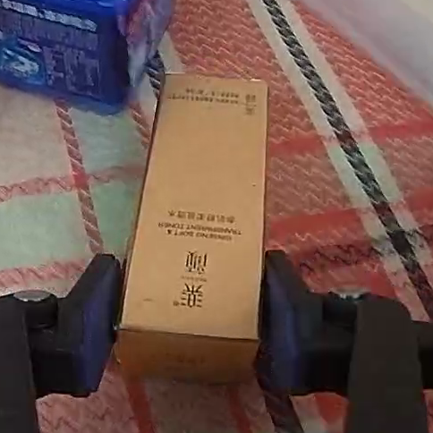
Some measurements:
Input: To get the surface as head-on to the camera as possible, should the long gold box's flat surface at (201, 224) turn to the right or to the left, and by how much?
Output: Turn it 4 deg left
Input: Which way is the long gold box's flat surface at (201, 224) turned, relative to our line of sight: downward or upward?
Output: Up
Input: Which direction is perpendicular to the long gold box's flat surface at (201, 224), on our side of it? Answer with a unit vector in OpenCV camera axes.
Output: [0.07, -0.55, -0.83]
